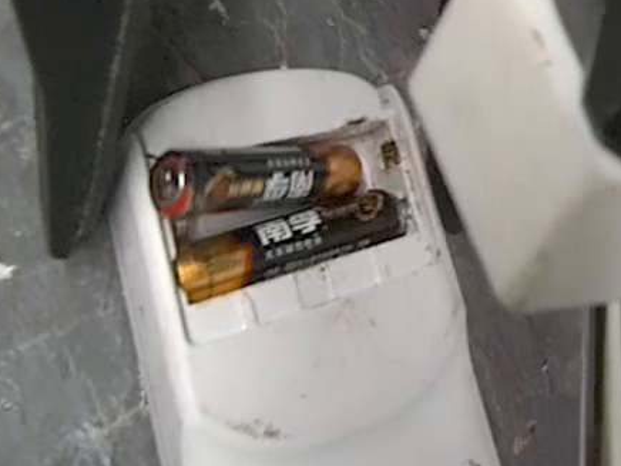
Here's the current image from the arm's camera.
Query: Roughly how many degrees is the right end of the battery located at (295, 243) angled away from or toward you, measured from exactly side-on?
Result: 25 degrees away
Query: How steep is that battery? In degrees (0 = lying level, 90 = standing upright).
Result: 1 degree
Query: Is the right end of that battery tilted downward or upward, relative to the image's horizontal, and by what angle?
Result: 17 degrees up
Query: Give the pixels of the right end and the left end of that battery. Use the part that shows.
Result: (404, 209) and (176, 279)
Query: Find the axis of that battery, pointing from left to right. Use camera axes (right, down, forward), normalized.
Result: (0.88, -0.23, 0.43)
